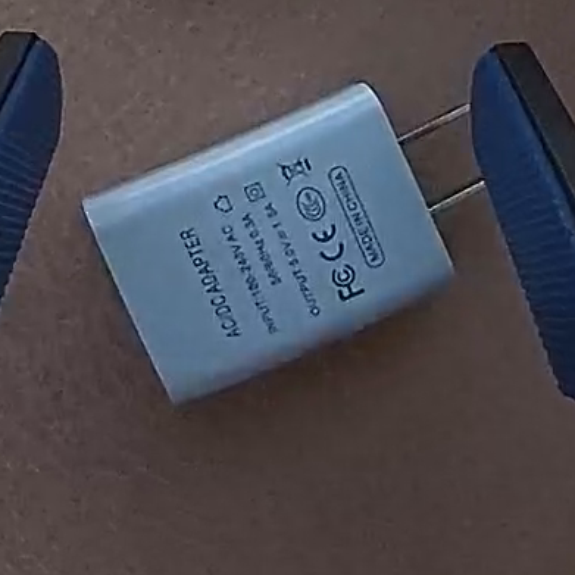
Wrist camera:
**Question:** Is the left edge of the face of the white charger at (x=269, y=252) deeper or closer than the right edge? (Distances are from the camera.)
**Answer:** Closer.

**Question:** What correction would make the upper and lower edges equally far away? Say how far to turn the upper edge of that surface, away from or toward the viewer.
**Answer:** Turn it away from the viewer by 7°.

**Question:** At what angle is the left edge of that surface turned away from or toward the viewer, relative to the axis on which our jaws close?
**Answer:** Toward by 8°.

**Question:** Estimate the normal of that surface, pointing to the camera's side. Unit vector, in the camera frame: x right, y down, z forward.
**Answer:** [0.17, 0.15, -0.97]

